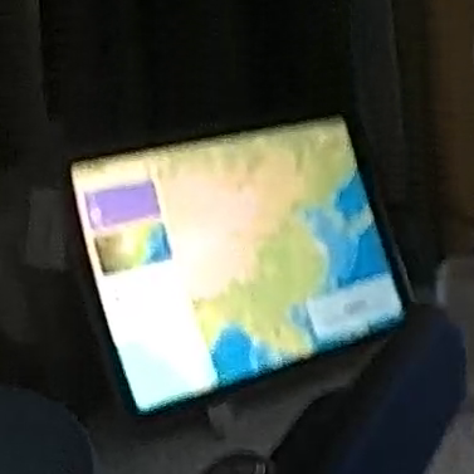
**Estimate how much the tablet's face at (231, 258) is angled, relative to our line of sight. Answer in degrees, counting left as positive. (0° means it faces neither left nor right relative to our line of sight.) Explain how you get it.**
Normal (right, down, forward): (0.29, -0.17, -0.94)
Result: -17

